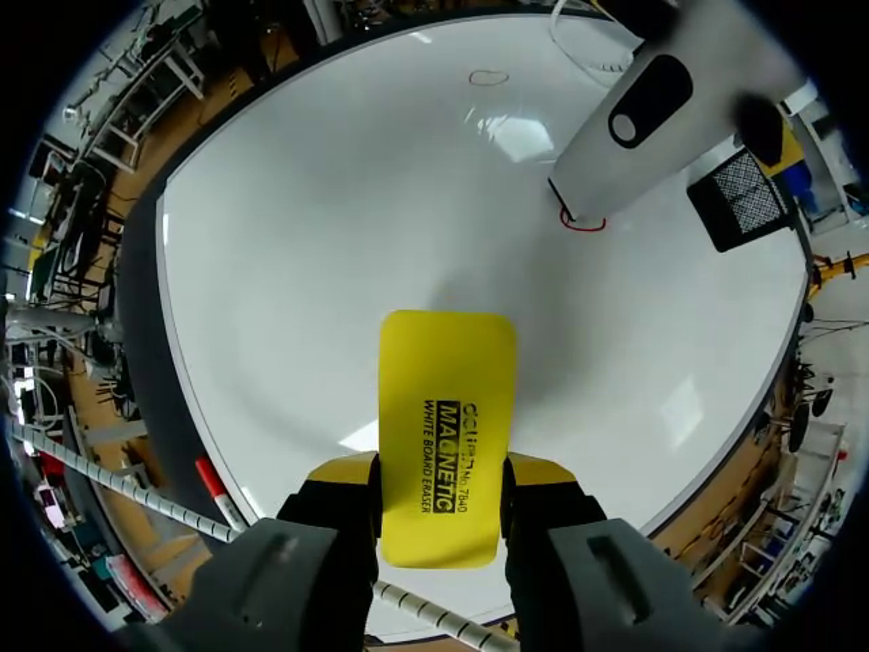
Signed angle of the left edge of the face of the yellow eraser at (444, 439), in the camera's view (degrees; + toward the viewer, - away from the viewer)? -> 2
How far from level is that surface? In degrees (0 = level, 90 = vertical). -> 3°.
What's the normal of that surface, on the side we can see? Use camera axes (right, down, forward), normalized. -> [-0.01, -0.11, -0.99]
